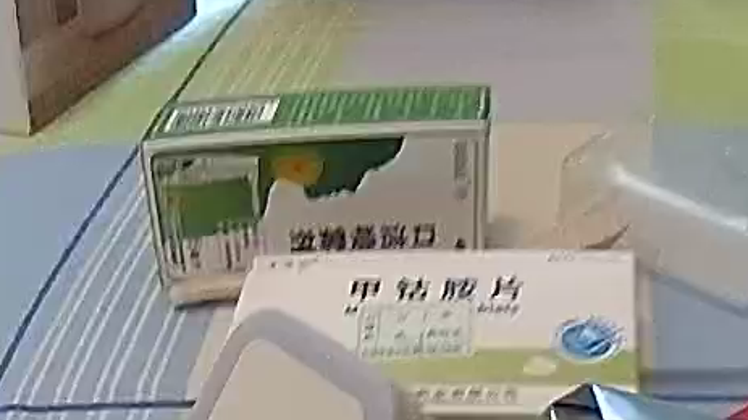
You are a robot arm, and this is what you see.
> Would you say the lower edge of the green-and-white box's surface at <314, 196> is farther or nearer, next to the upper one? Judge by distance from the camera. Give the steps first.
Normal (right, down, forward): (-0.09, 0.46, -0.88)
Result: farther
